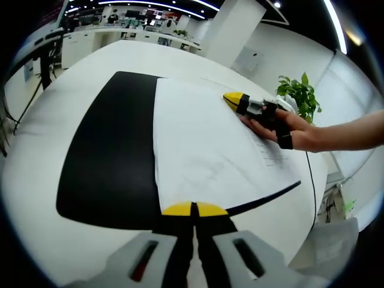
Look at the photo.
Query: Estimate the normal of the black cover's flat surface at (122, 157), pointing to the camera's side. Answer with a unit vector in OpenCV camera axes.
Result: [0.37, -0.61, -0.69]
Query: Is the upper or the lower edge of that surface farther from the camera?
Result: Upper
